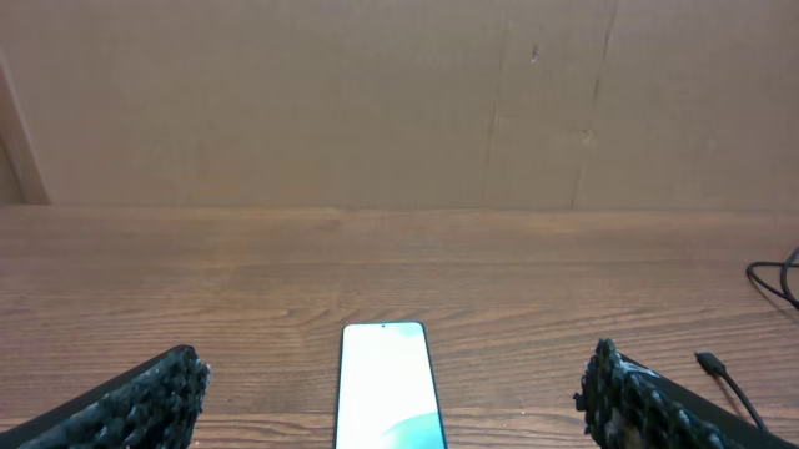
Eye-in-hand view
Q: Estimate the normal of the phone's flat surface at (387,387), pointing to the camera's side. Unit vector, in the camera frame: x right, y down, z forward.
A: [0.00, -0.89, -0.45]
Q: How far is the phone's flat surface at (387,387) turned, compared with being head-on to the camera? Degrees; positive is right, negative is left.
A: -1
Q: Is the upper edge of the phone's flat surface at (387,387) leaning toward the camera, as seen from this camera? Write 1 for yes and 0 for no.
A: 0
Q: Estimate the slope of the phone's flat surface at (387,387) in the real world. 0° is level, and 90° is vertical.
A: 1°
